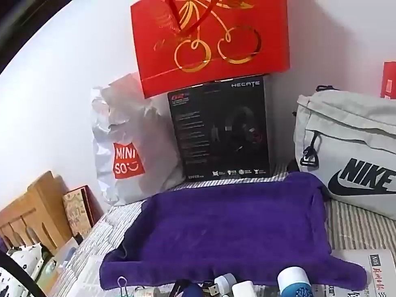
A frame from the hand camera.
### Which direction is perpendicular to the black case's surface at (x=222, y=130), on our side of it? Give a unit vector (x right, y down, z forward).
(-0.37, 0.35, -0.86)

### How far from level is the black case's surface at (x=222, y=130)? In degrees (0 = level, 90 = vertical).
89 deg.

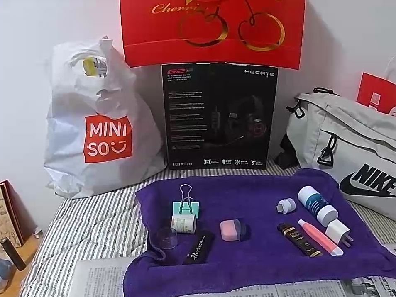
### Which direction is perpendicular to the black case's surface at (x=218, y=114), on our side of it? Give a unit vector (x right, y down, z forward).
(0.04, 0.38, -0.92)

